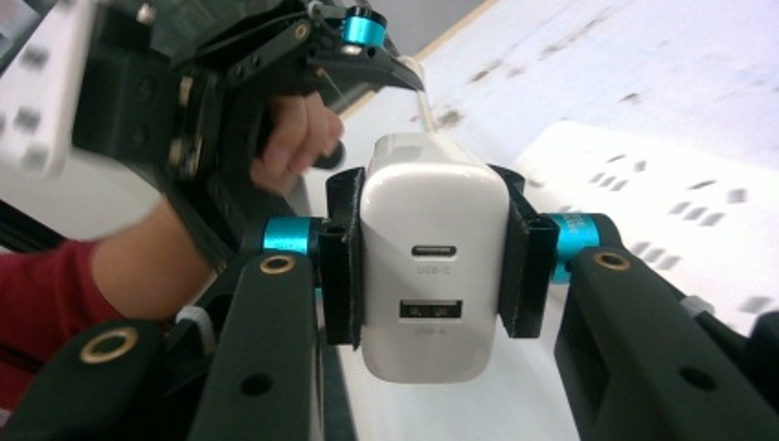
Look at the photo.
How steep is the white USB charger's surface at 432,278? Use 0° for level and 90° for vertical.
69°

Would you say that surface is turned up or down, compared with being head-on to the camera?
down

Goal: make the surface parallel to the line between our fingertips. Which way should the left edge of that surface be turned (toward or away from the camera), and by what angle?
turn it toward the camera by 1°

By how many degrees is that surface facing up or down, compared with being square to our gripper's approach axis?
up by 1°

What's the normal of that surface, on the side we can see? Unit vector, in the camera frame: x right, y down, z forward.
(-0.01, 0.30, -0.95)

